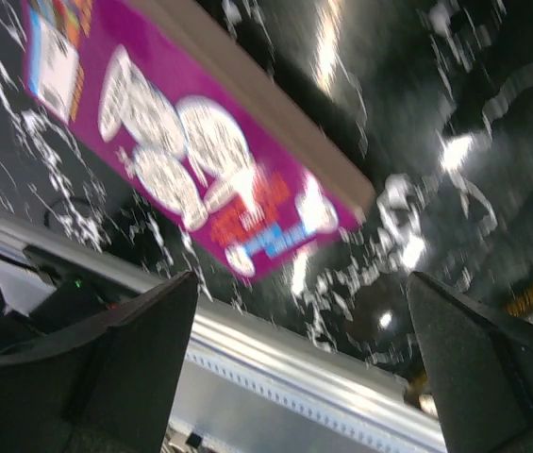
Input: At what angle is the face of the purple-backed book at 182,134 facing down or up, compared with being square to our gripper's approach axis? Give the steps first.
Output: Normal (right, down, forward): (-0.47, 0.65, -0.59)
Fingers: (0.06, -0.76, 0.65)
Result: Up by 4°.
